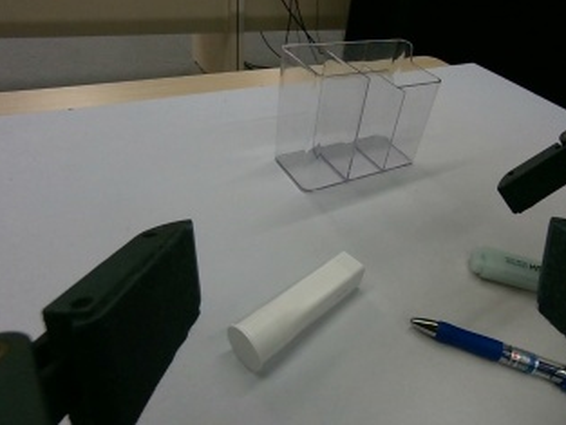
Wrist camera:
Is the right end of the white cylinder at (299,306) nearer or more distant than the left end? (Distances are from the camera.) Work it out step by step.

Ends: right (359,262); left (235,354)
Axis, left to right (right, down, forward): x=0.73, y=-0.36, z=0.58
Result: More distant

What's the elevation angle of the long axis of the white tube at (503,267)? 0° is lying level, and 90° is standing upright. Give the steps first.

Ends: left (469,257); right (539,277)
Axis, right to left (right, down, forward): x=-0.93, y=-0.27, z=0.25
Up: x=0.07, y=-0.75, z=-0.65
Result: 2 degrees

